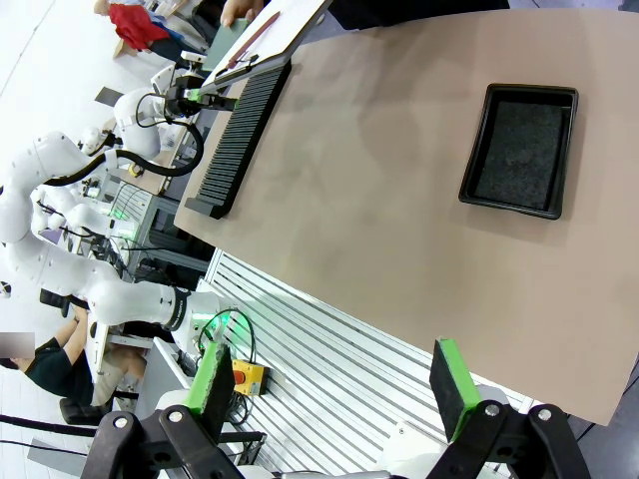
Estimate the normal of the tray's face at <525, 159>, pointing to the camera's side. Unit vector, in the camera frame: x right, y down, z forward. x=-0.65, y=-0.29, z=-0.70
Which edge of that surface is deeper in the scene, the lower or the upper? Upper.
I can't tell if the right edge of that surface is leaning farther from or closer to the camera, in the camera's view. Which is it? Closer.
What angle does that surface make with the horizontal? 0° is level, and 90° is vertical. 0°.
